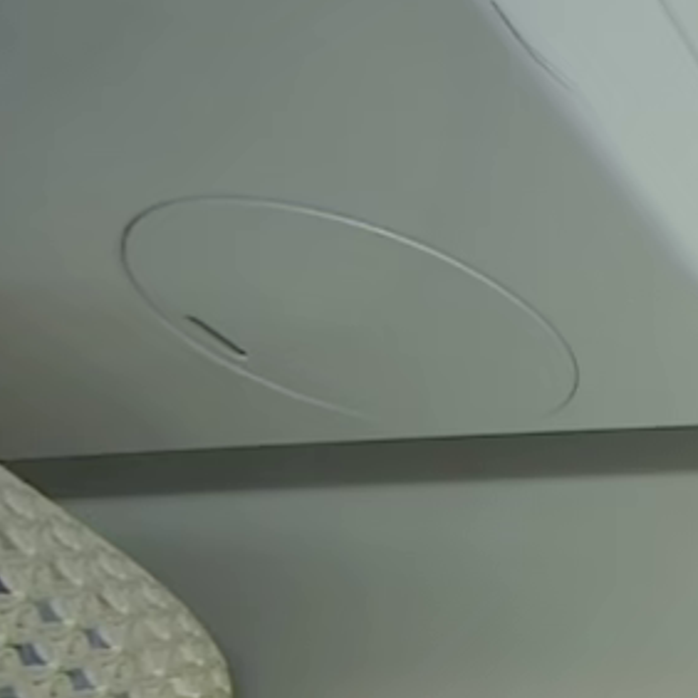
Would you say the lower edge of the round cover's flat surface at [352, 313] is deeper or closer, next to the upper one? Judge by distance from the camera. deeper
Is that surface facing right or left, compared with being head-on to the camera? left
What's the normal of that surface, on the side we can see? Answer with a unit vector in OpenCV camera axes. [-0.32, 0.81, -0.48]
